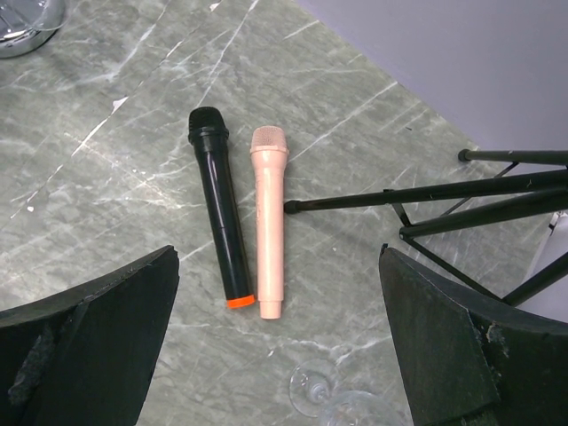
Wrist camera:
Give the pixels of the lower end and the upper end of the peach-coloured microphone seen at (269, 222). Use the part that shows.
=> (270, 319) and (268, 126)
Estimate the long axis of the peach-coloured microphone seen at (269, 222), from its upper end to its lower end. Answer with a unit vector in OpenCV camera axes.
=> [0.02, 1.00, -0.08]
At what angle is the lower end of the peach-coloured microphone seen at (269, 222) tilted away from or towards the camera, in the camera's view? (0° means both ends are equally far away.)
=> towards the camera by 4 degrees
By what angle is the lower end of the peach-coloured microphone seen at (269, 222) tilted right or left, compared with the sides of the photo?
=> right by 1 degree
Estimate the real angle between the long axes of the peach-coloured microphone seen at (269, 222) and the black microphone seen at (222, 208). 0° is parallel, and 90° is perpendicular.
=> 11 degrees
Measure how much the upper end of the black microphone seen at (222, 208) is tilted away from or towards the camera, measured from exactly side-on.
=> away from the camera by 6 degrees
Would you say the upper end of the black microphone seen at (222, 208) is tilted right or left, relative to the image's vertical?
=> left
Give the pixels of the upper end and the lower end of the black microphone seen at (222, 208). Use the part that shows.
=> (202, 107) and (241, 307)
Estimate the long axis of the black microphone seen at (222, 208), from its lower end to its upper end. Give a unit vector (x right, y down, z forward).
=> [-0.20, -0.98, 0.06]
